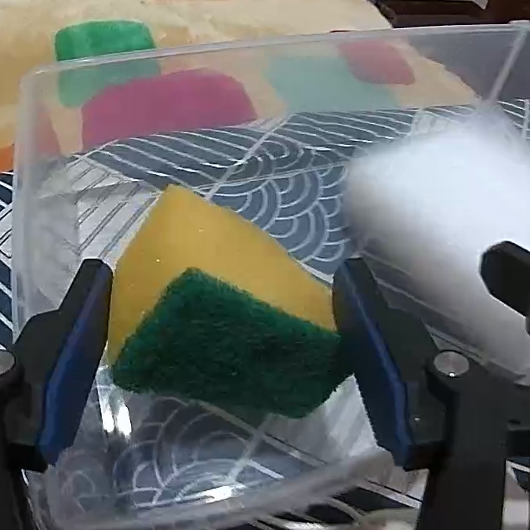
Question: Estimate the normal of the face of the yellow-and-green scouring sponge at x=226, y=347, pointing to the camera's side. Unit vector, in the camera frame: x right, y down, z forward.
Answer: (0.20, 0.56, -0.80)

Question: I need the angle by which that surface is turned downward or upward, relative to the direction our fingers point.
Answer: down by 5°

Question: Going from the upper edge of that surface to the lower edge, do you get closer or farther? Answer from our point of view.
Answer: farther

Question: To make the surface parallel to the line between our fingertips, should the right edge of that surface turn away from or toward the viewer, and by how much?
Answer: turn it toward the viewer by 7°

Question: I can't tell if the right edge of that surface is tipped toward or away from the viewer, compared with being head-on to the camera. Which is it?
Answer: away

